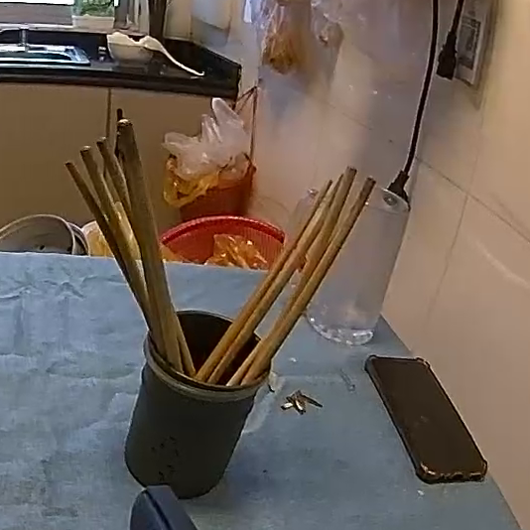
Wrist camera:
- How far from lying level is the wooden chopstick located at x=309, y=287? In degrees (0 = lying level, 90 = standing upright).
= 58 deg
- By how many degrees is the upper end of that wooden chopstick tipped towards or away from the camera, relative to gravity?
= 28 deg away from the camera
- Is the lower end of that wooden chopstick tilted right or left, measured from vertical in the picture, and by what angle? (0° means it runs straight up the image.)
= 32 deg left
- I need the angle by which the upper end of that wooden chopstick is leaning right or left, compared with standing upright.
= 18 deg right
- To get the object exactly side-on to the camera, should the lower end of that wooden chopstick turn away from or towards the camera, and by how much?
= turn it 4 deg away from the camera
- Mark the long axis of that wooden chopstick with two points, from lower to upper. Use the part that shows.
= x=237, y=392 and x=373, y=178
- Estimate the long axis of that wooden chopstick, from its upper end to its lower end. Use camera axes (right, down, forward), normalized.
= x=-0.56, y=0.83, z=-0.06
